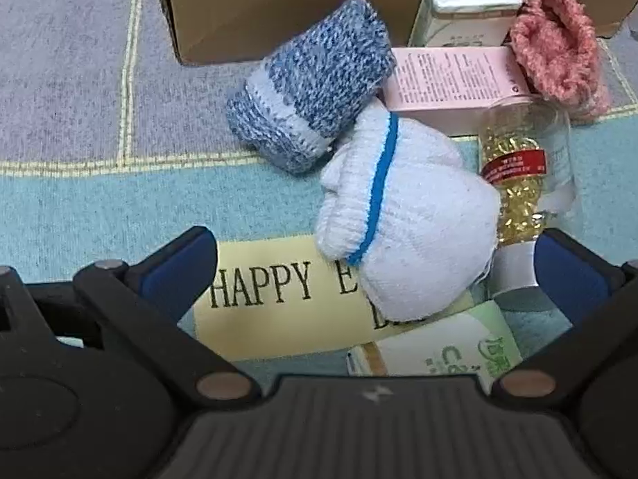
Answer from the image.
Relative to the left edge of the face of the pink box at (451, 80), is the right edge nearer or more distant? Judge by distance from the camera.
More distant
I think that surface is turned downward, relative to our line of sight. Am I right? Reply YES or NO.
NO
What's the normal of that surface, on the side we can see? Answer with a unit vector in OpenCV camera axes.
[0.08, -0.35, -0.93]
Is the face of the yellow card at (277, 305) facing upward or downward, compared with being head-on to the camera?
Upward
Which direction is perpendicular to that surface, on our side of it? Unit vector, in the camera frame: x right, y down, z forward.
[0.07, -0.35, -0.93]
